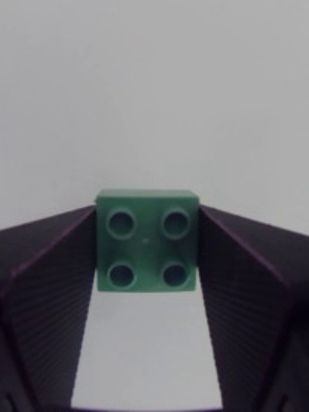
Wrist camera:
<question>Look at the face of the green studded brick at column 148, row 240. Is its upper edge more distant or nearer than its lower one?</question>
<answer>Nearer</answer>
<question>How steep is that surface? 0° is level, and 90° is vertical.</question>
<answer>10°</answer>
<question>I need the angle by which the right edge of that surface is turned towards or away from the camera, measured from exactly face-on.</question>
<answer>2° away</answer>
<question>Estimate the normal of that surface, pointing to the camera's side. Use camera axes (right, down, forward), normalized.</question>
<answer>[0.05, 0.20, -0.98]</answer>
